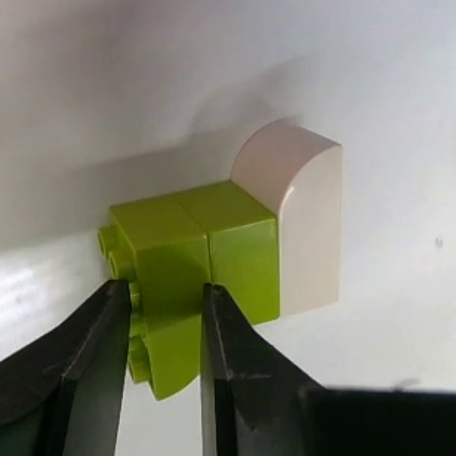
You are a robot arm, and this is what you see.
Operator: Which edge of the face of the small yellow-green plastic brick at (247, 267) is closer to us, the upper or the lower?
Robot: Upper
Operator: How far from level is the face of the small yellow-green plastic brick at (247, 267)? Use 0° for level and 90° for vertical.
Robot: 2°
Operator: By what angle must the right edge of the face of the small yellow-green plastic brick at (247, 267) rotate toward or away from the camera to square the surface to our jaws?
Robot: Turn it 20° toward the camera
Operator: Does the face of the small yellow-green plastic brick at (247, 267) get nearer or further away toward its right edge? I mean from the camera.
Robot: Further away
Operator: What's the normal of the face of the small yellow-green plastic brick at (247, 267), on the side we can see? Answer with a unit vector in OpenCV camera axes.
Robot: [0.40, 0.34, -0.85]
